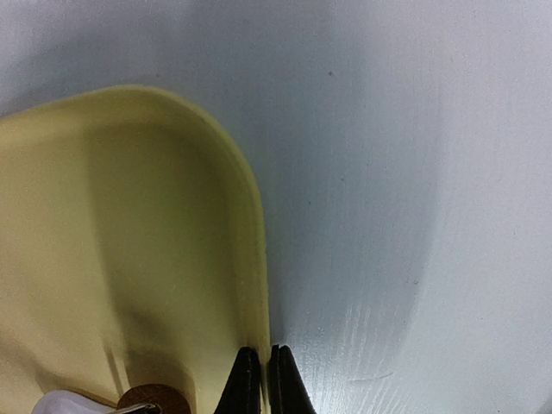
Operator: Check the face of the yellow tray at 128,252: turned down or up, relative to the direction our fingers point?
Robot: up
